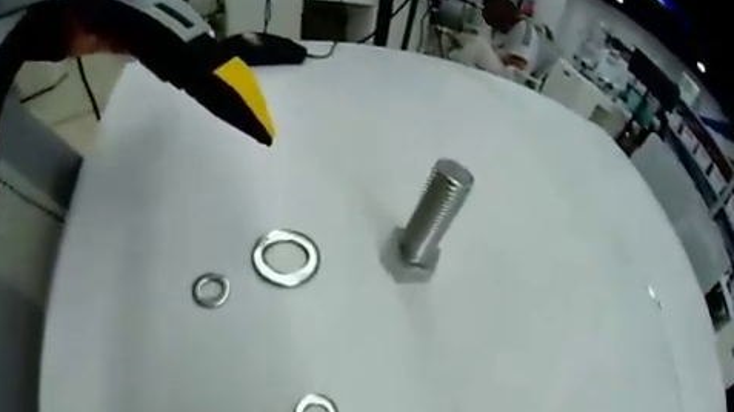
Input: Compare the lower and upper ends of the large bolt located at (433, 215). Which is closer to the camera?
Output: upper
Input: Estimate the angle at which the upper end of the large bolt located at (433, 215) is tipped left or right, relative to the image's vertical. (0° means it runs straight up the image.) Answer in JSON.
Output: {"direction": "right", "degrees": 25}
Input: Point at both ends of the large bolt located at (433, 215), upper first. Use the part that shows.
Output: (456, 163) and (407, 268)
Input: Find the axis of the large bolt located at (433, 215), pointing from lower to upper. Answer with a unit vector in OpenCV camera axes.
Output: (0.21, -0.73, -0.65)
